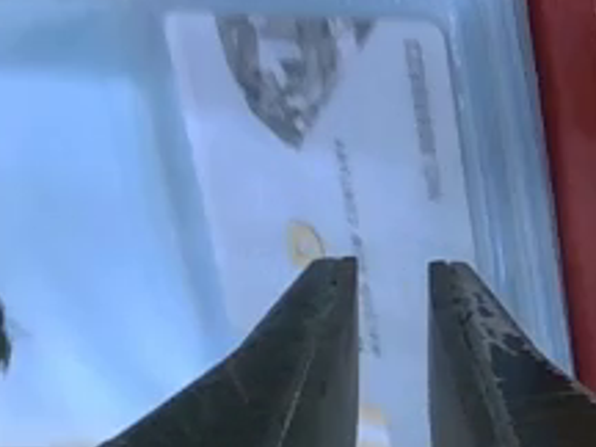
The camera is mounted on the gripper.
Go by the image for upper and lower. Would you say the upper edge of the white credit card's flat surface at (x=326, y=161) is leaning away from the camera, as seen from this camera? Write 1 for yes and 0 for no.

0

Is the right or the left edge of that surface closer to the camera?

Right

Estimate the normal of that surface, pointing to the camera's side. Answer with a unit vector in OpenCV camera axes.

(-0.56, 0.44, -0.70)

